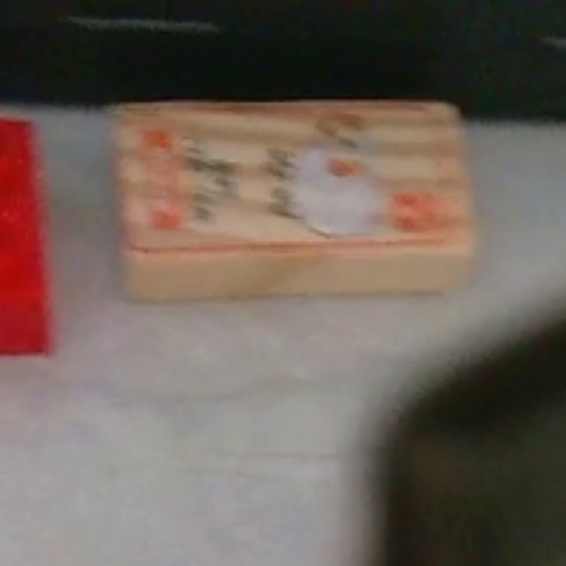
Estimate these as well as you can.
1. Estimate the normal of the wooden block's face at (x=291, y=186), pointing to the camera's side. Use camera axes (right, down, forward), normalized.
[0.16, -0.48, -0.86]
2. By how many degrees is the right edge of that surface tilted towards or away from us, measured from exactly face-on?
Away by 11 degrees
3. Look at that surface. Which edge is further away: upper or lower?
Upper
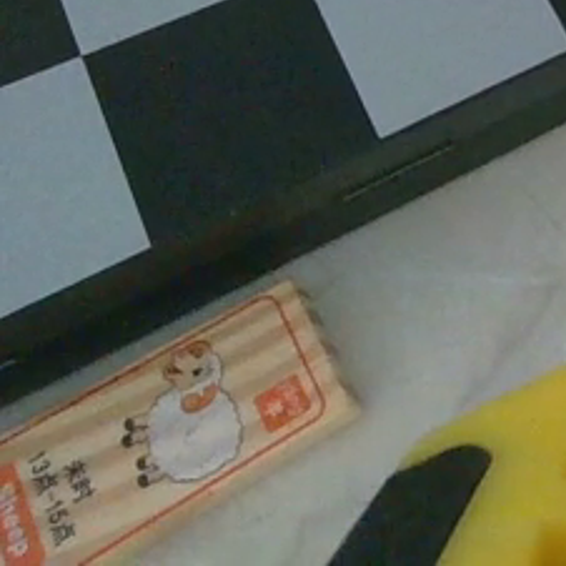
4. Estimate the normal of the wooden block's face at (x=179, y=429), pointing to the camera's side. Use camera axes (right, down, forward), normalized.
[-0.25, -0.19, -0.95]
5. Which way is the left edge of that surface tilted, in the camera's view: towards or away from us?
Away
